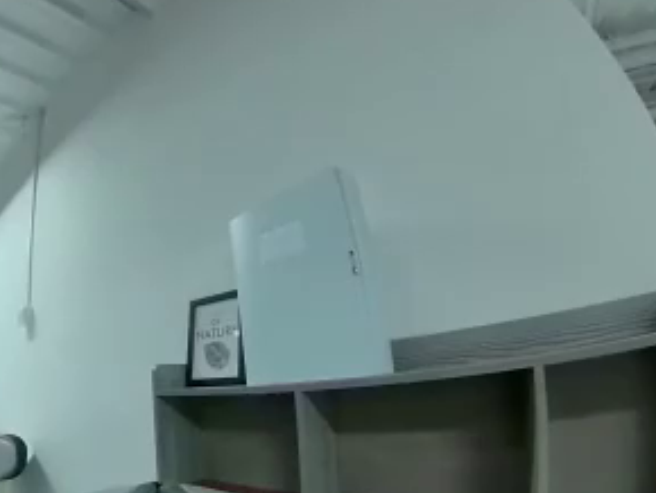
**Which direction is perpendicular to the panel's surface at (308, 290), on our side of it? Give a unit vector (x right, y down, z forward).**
x=-0.47, y=-0.20, z=-0.86

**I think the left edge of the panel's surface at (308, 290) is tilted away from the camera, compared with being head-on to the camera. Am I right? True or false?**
true

